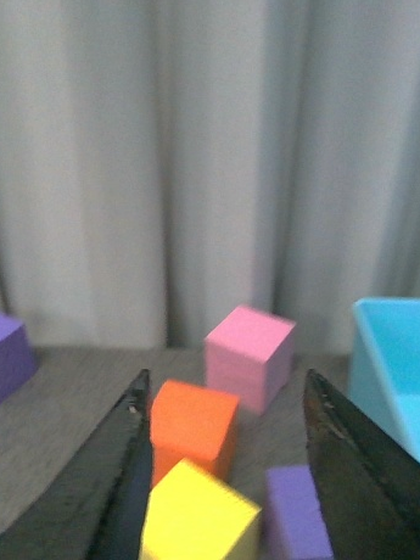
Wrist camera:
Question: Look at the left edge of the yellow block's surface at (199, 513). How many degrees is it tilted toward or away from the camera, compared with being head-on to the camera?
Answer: 0°

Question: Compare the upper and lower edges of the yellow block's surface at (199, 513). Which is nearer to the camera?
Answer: lower

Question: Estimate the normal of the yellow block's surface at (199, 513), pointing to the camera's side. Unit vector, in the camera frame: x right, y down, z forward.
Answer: x=0.00, y=-0.86, z=-0.51

